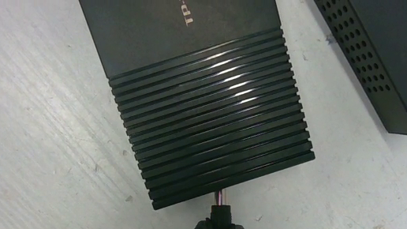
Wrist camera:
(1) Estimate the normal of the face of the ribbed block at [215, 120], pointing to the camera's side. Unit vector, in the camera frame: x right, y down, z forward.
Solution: (0.01, 0.00, -1.00)
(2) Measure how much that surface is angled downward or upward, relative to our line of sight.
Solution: Downward by 1°
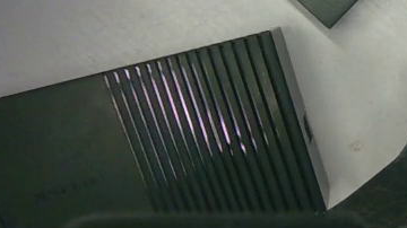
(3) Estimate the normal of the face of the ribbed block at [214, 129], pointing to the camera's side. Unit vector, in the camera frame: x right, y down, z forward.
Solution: (-0.21, 0.18, -0.96)
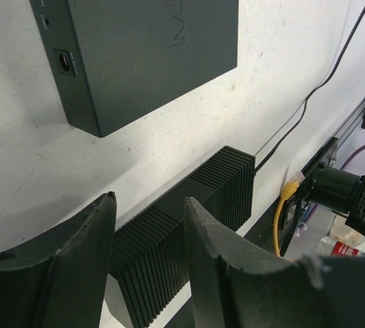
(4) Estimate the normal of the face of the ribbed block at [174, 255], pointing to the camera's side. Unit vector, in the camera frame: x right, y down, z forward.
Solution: (0.75, 0.32, -0.58)
